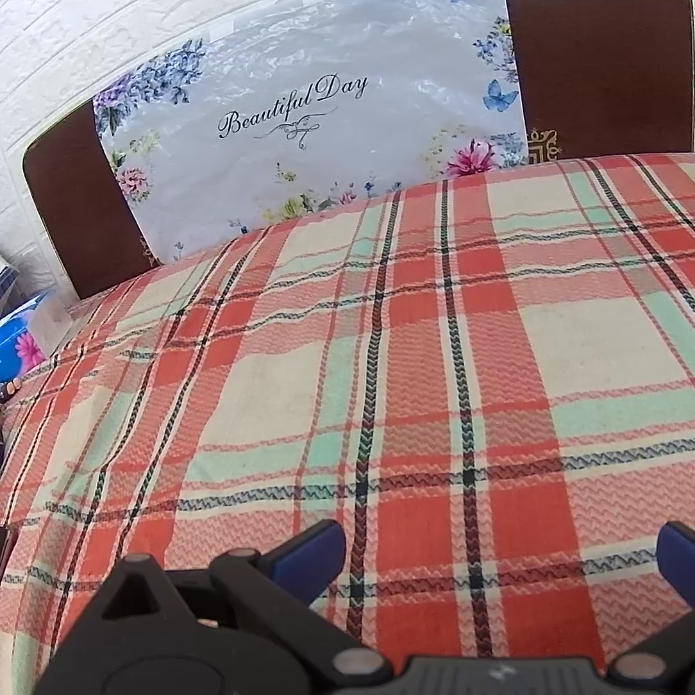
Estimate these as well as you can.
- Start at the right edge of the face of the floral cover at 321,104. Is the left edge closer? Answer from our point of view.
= No
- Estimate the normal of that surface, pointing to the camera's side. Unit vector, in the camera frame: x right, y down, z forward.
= (-0.09, 0.59, -0.80)
